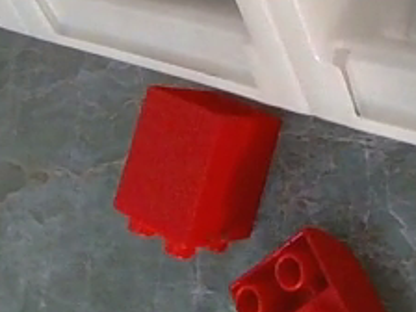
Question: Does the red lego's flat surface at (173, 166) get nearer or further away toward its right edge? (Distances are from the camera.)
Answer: Nearer

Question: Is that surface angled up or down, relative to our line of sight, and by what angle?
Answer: 0°

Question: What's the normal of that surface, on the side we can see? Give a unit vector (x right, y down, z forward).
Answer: [-0.62, 0.00, -0.78]

